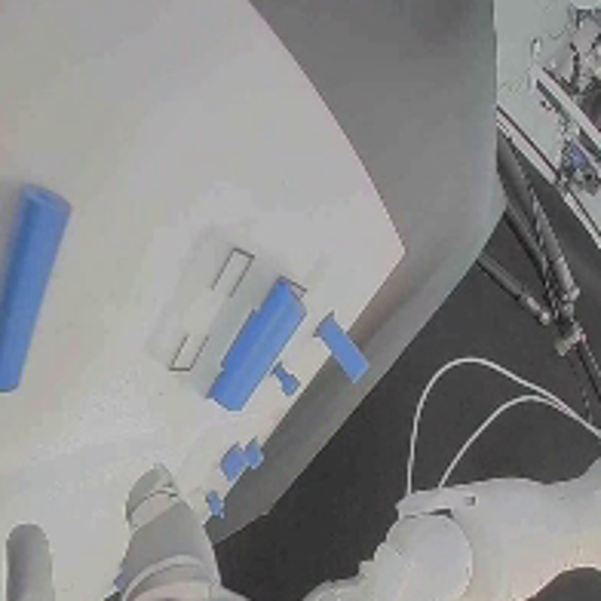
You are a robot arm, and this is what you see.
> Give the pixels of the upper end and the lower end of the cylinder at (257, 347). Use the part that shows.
(297, 288) and (218, 405)
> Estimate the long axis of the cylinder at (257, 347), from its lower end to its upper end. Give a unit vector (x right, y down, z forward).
x=0.65, y=-0.75, z=-0.12
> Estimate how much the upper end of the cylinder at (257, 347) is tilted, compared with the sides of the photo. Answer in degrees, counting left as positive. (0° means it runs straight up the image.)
-34
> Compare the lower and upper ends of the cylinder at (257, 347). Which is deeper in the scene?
lower
